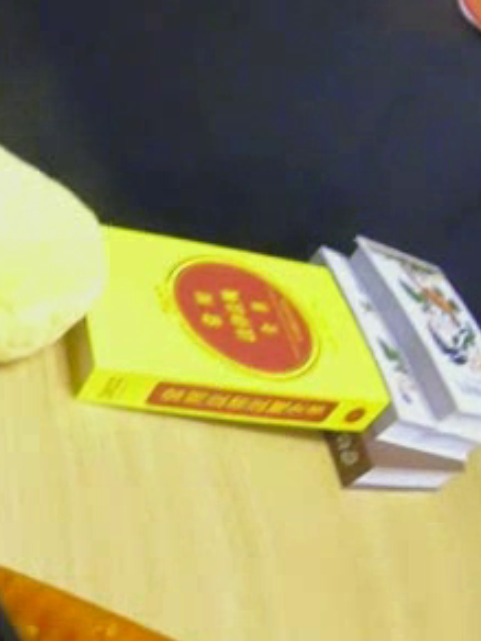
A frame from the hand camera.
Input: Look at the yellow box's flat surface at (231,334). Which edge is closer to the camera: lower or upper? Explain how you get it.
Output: Normal (right, down, forward): [0.46, -0.67, -0.58]
Result: The lower edge.
